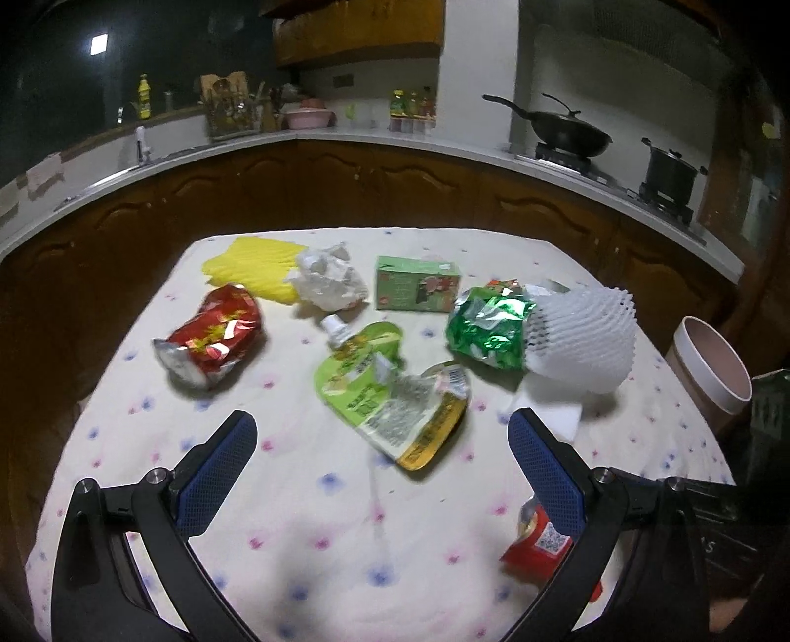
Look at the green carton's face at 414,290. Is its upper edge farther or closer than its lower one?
closer
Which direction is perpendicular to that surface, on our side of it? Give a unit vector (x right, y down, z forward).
(0.07, 0.57, -0.82)
